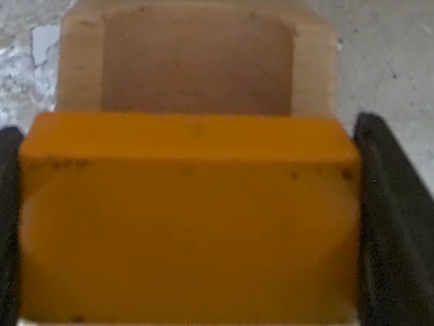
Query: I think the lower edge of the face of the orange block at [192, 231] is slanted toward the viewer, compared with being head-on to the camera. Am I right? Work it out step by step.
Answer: Normal (right, down, forward): [0.13, 0.33, -0.93]
Result: no
